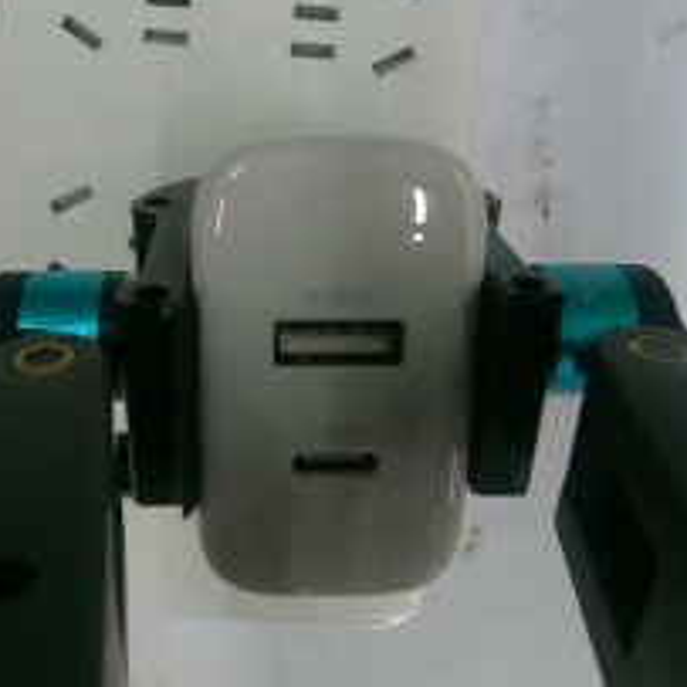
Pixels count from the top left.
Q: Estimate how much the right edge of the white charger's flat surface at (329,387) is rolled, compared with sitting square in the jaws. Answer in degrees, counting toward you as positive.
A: 2
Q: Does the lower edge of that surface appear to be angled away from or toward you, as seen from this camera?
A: Away
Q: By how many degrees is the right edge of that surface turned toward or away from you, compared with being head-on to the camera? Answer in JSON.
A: {"direction": "away", "degrees": 5}
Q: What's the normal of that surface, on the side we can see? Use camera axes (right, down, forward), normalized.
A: (0.10, 0.27, -0.96)
